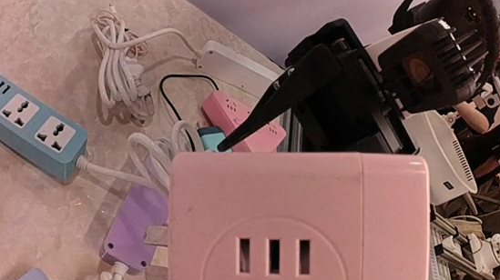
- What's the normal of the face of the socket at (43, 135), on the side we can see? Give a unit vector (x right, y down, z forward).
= x=0.50, y=-0.55, z=-0.67
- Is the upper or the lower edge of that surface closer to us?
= the lower edge
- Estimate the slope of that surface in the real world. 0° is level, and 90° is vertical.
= 6 degrees
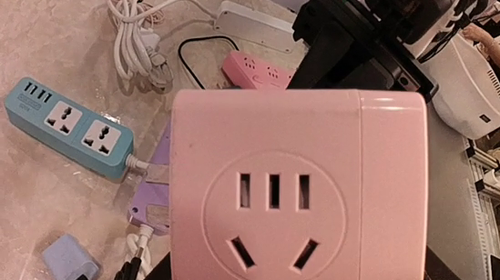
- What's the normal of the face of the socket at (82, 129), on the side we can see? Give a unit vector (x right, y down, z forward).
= x=0.39, y=-0.50, z=-0.77
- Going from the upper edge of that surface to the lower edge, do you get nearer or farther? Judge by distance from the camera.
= nearer
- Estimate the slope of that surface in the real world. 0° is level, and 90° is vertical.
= 3 degrees
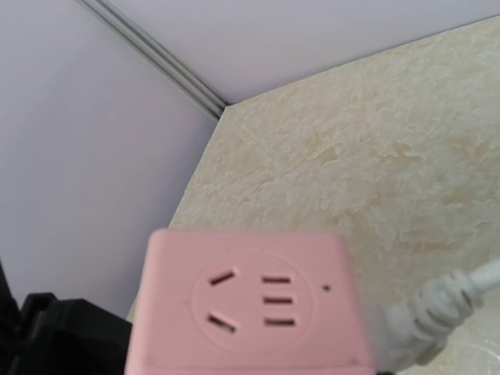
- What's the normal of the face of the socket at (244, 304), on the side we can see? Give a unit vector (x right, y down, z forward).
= x=0.06, y=-0.78, z=-0.62
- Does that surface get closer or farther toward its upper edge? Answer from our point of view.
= farther
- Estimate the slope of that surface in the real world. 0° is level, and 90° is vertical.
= 45 degrees
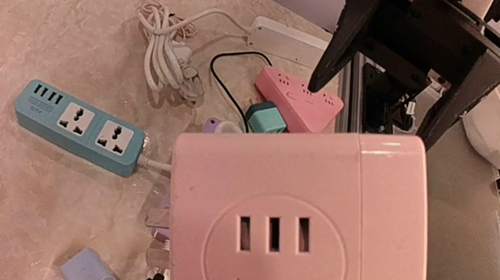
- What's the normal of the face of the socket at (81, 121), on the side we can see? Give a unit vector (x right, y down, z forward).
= x=0.38, y=-0.49, z=-0.78
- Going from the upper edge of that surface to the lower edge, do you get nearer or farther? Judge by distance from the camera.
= nearer
